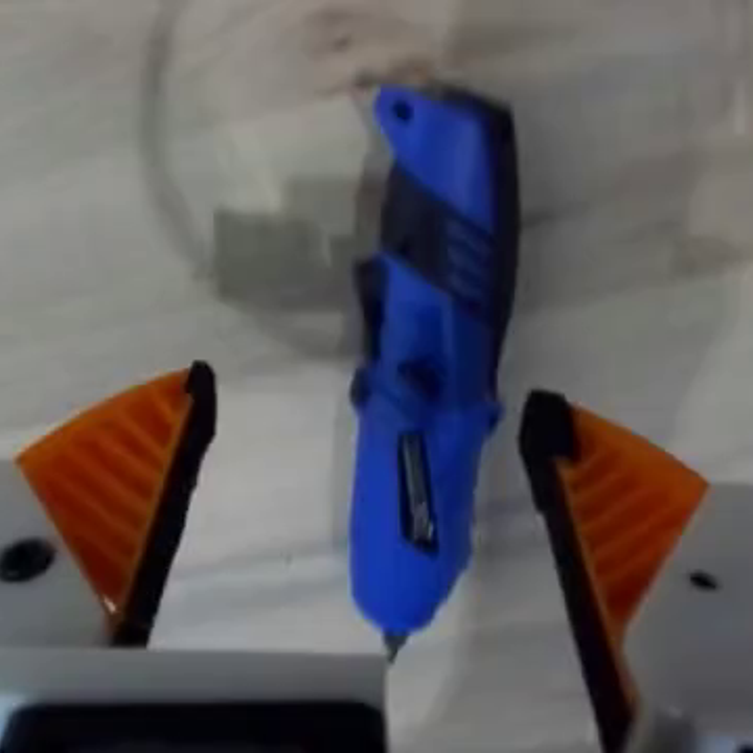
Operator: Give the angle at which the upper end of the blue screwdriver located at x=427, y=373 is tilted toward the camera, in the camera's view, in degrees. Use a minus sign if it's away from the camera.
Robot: 23
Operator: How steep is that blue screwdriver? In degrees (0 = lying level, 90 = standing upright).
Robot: 4 degrees.
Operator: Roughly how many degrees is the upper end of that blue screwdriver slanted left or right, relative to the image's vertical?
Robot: Right by 8 degrees.
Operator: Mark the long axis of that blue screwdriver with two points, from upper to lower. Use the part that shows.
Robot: x=466, y=89 and x=388, y=657
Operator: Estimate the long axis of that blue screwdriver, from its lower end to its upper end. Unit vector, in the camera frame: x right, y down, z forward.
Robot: [0.10, -0.93, -0.35]
